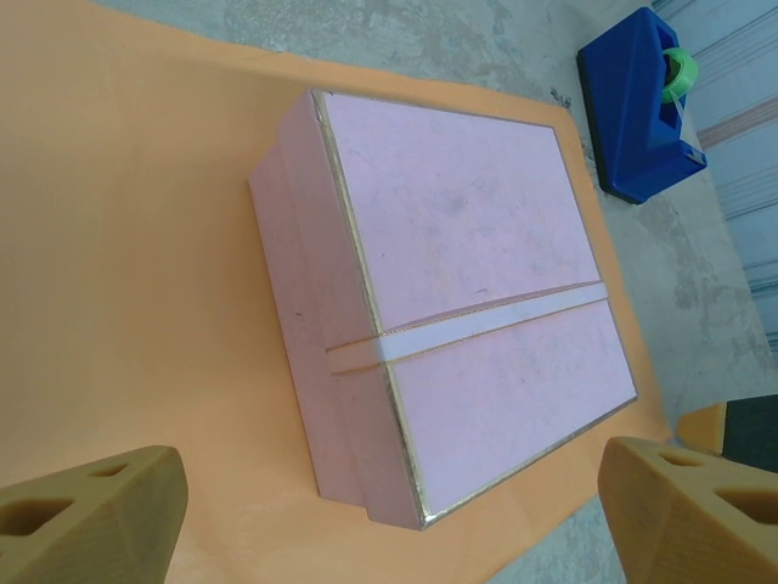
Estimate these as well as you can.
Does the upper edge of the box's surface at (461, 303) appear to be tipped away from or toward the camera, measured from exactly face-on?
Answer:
Away.
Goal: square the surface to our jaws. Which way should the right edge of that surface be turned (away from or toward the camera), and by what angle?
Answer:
Turn it toward the camera by 35 deg.
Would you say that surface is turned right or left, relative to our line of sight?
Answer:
Right.
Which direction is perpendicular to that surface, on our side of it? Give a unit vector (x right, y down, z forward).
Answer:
x=0.58, y=-0.25, z=-0.77
